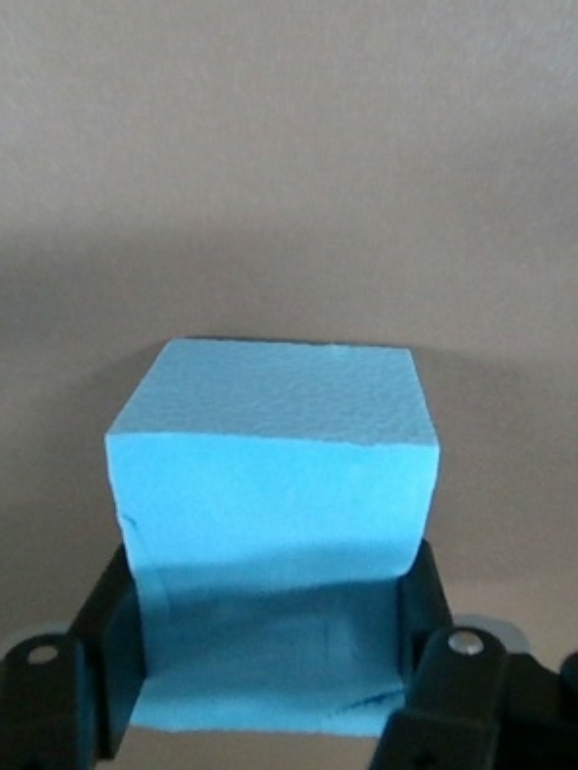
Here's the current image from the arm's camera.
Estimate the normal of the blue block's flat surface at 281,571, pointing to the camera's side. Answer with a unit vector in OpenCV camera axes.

(-0.05, 0.35, -0.94)

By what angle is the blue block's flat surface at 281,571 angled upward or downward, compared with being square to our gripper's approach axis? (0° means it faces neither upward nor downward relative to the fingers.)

downward by 8 degrees

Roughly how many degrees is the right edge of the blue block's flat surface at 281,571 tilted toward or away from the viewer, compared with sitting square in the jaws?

toward the viewer by 1 degree

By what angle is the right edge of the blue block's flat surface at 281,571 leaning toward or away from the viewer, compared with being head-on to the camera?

toward the viewer by 4 degrees

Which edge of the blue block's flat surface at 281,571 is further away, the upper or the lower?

the lower edge

